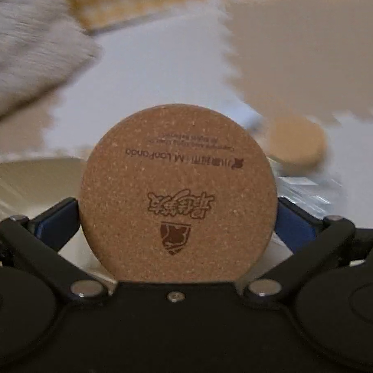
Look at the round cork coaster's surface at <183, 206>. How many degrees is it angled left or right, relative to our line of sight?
0 degrees
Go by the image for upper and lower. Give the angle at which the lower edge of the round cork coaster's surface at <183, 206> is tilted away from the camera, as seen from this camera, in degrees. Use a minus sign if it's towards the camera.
0
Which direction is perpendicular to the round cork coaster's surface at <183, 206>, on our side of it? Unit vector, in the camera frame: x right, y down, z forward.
(0.00, -0.06, -1.00)
